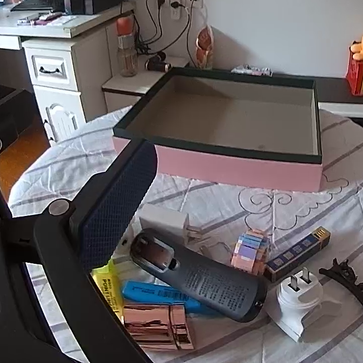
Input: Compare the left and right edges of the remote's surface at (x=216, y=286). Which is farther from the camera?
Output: left
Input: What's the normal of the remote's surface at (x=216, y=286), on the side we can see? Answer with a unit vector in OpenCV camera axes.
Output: x=-0.49, y=-0.48, z=-0.73
